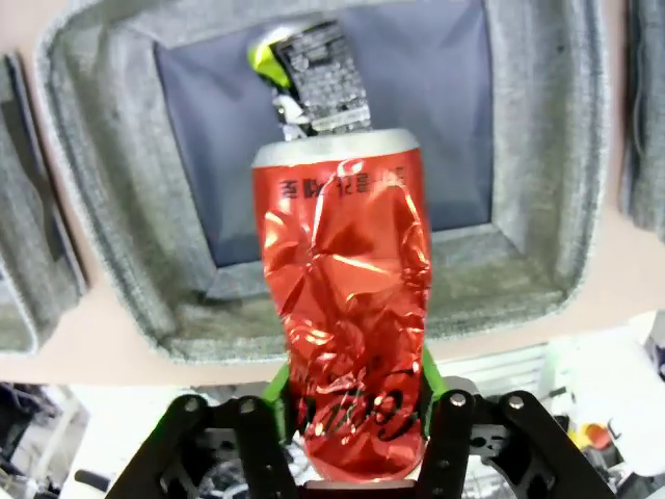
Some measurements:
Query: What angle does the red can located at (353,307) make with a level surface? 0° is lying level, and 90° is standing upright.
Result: 14°
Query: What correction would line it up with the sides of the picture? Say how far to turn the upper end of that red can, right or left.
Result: Turn it 3° right
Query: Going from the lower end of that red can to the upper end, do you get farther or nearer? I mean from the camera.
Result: Nearer
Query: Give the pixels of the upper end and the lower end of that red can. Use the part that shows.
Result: (341,133) and (361,481)
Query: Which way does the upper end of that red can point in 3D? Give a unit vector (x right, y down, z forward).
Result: (-0.07, -0.96, -0.28)
